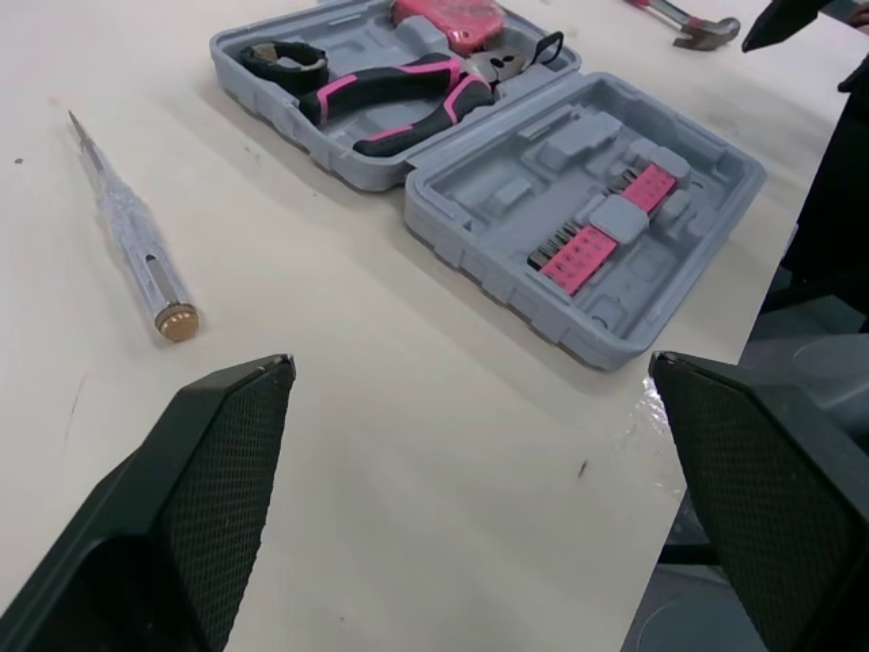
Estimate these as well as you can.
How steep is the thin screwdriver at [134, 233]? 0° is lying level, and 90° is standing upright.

3°.

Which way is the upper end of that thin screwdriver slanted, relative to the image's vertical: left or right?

Left.

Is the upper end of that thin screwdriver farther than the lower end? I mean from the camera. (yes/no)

Yes.

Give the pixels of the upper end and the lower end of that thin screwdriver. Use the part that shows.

[73, 110] and [186, 339]

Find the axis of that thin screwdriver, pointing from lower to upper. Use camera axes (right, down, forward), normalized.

(-0.56, -0.70, 0.44)

